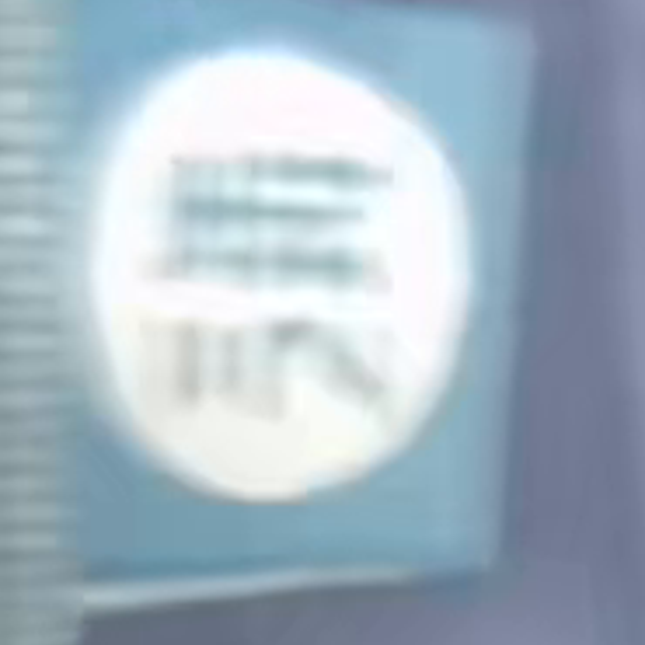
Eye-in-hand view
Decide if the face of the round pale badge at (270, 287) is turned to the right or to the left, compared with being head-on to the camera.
to the right
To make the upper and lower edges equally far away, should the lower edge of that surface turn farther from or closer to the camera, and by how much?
turn it 3 degrees farther from the camera
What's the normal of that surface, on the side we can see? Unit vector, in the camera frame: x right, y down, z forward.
(0.58, -0.04, -0.81)
